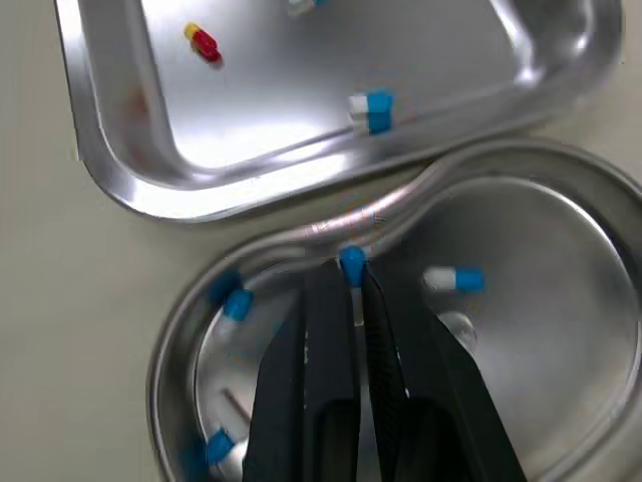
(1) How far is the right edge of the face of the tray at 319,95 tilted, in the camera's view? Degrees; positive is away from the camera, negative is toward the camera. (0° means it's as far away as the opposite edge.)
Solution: -3
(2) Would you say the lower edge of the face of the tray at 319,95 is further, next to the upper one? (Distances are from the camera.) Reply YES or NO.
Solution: NO
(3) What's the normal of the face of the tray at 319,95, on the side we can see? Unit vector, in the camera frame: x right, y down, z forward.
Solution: [-0.03, -0.27, -0.96]
